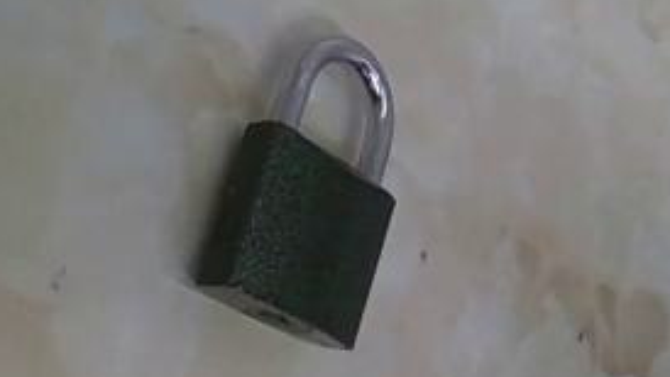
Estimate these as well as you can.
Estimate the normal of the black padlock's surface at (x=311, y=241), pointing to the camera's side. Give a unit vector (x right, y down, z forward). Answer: (0.69, -0.01, -0.72)
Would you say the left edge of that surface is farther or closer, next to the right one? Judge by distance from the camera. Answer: Closer
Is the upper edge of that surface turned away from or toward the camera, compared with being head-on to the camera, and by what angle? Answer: 3° toward
